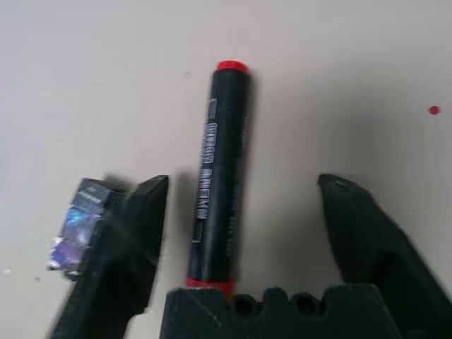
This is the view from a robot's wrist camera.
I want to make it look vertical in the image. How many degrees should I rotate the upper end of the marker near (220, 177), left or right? Turn it left by 7°.
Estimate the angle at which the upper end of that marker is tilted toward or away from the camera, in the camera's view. Away from the camera by 8°.
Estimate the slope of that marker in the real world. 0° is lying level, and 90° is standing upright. 0°.
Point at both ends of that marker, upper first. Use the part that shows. (233, 60) and (206, 296)
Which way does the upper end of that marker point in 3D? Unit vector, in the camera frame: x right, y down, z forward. (0.11, -0.98, 0.14)
